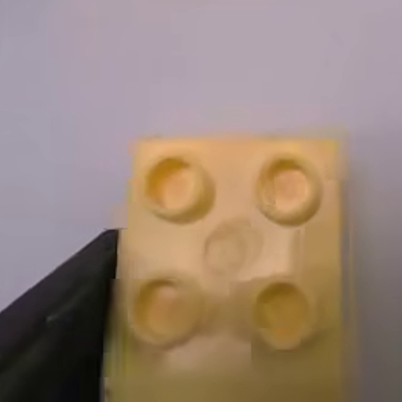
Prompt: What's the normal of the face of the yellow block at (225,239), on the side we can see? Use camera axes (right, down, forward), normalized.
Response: (-0.20, -0.09, -0.98)

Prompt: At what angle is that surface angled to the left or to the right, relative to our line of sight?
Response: To the left by 9 degrees

